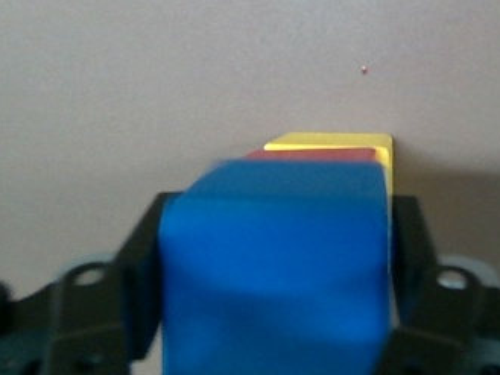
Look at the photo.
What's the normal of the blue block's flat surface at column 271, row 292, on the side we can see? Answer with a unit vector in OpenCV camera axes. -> [-0.19, 0.16, -0.97]
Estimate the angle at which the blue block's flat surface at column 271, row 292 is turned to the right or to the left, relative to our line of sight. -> 9° to the left
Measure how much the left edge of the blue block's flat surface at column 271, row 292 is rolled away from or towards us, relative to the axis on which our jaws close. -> 4° away from us
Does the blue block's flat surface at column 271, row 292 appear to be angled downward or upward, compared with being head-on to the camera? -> downward
